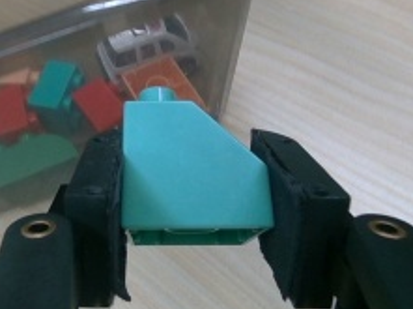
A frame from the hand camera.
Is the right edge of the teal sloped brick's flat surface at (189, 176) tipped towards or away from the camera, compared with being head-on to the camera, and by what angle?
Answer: 4 degrees away
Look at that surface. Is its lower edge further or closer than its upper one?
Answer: Closer
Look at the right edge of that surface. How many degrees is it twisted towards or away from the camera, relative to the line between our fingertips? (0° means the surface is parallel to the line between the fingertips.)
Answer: 1 degree towards
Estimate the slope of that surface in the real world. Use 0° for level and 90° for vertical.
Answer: 6 degrees
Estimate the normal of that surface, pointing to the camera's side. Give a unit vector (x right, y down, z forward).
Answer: x=0.10, y=-0.47, z=-0.88
